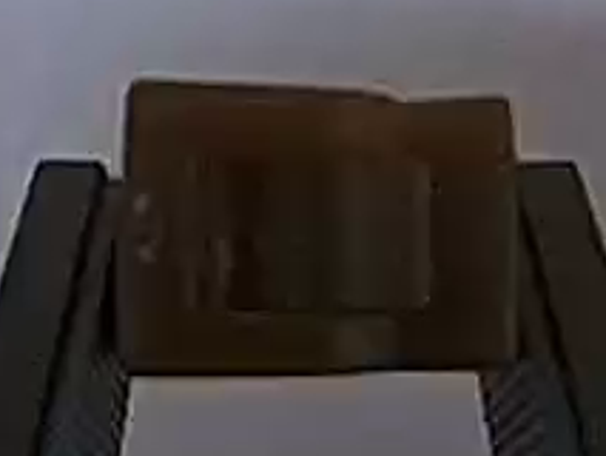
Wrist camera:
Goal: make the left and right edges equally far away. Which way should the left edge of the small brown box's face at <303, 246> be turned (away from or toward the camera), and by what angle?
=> 0 degrees
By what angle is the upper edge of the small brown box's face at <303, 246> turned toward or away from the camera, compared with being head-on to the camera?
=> 7 degrees toward
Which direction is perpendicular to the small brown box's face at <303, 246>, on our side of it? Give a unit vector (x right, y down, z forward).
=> [0.00, 0.10, -0.99]
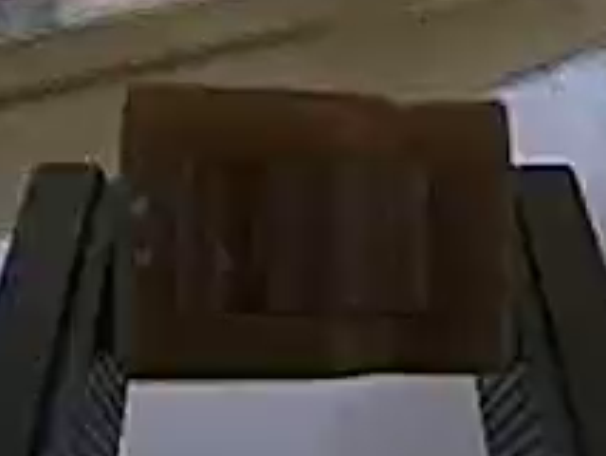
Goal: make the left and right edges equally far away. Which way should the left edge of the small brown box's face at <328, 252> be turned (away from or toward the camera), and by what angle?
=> turn it 5 degrees away from the camera
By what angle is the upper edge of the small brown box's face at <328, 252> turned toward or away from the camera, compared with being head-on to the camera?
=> 2 degrees toward
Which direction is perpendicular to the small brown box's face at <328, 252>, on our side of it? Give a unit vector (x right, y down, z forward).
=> [0.07, 0.02, -1.00]
